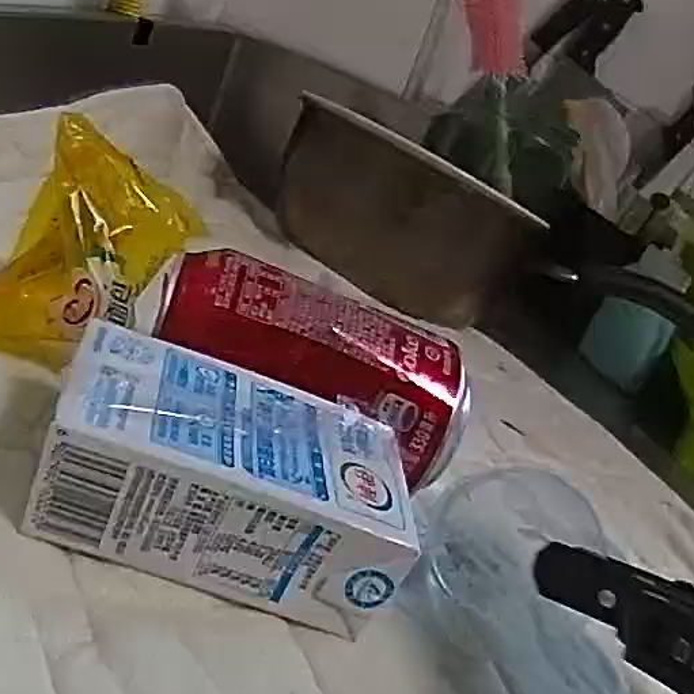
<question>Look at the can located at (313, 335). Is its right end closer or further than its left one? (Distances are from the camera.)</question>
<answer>Further.</answer>
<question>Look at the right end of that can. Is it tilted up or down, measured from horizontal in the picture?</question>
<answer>Down.</answer>
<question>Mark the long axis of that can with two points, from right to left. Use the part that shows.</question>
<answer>(475, 405) and (146, 276)</answer>
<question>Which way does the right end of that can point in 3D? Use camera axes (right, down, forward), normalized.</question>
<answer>x=0.92, y=0.34, z=0.20</answer>
